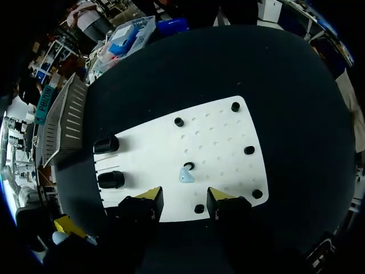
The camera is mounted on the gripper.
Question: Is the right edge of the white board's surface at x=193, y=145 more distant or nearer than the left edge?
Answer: nearer

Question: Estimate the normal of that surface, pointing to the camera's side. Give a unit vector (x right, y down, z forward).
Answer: x=-0.25, y=-0.17, z=-0.95

